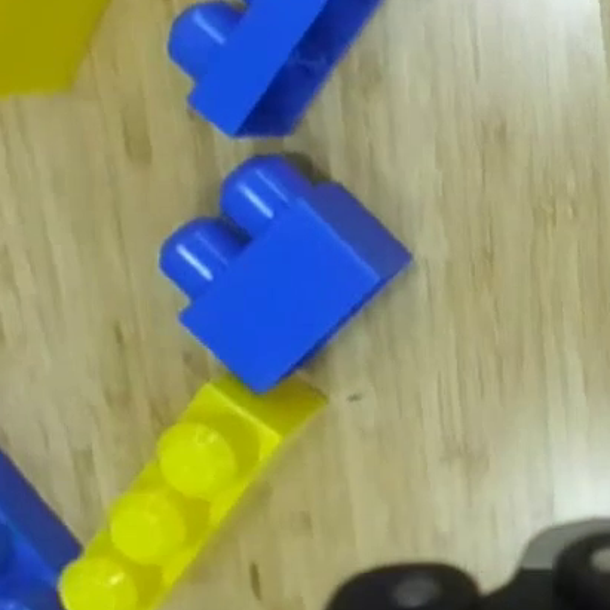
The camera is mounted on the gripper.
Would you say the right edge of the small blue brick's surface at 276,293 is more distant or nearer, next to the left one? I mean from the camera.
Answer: Nearer
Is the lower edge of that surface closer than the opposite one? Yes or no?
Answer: No
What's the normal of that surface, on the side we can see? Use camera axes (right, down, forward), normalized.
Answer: (-0.40, 0.26, -0.88)
